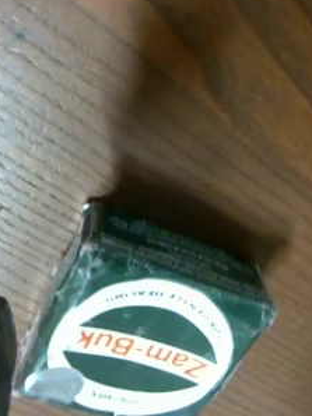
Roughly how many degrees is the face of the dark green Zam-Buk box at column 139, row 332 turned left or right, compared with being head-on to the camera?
right by 5°
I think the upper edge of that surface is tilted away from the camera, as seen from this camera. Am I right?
no
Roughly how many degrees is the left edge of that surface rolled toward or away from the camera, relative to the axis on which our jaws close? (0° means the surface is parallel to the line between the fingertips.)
toward by 7°
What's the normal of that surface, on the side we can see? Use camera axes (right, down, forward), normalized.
[0.09, 0.49, -0.86]
